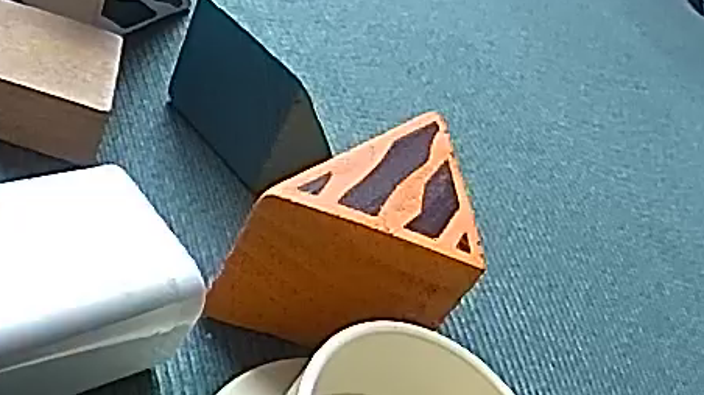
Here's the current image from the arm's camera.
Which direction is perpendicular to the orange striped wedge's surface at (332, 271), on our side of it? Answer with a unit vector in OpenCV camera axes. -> [0.13, 0.65, -0.75]
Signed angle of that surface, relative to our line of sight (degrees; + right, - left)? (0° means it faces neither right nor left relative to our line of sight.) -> 8
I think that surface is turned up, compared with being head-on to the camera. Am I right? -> no
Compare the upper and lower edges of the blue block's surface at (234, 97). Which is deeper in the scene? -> lower
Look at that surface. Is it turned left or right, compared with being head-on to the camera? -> left
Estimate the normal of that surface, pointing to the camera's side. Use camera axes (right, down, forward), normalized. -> [-0.58, 0.22, -0.79]
